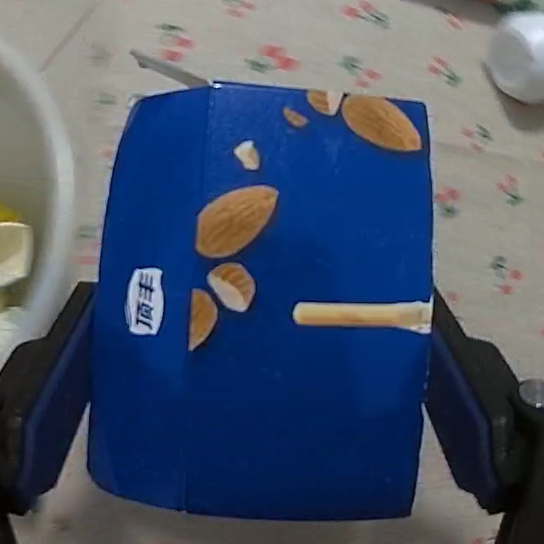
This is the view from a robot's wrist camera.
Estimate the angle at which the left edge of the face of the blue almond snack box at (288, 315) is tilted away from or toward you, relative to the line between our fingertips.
3 deg away.
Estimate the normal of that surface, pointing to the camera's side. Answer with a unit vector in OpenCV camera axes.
x=-0.01, y=-0.06, z=-1.00
